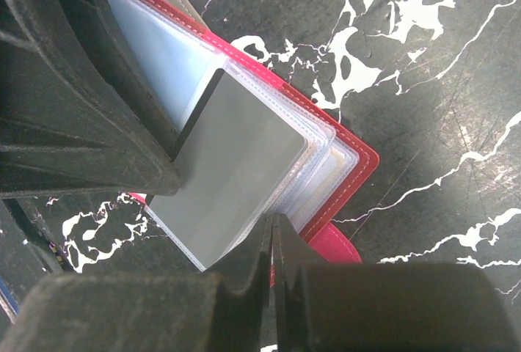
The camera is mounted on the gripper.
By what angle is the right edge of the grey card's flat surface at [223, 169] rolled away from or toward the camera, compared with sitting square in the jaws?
Toward the camera by 24 degrees
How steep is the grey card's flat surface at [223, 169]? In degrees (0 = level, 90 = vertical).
4 degrees
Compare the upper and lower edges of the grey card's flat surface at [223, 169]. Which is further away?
The lower edge
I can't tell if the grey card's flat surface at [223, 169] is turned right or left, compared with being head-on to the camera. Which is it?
Left
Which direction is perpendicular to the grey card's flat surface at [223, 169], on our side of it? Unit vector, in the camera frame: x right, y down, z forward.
x=-0.44, y=0.16, z=-0.89
